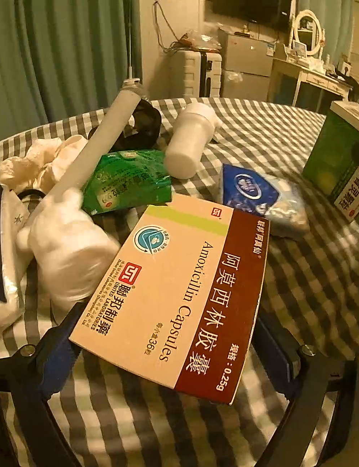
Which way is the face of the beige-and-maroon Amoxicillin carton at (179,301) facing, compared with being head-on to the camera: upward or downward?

up

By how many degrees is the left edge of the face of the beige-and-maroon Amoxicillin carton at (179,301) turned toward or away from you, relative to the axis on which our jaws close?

2° away

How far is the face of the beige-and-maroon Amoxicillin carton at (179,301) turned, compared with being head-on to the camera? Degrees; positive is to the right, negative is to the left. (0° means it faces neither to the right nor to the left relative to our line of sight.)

2

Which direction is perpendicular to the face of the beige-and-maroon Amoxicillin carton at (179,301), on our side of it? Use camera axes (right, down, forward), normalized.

x=0.02, y=-0.67, z=-0.74

